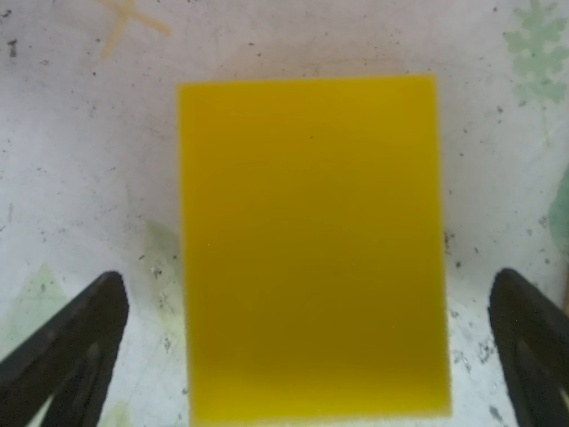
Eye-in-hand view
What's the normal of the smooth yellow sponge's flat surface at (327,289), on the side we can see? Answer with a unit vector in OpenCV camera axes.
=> [-0.05, 0.26, -0.97]
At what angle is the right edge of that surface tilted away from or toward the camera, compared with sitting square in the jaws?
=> 1° away.
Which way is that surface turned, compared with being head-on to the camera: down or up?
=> Down.
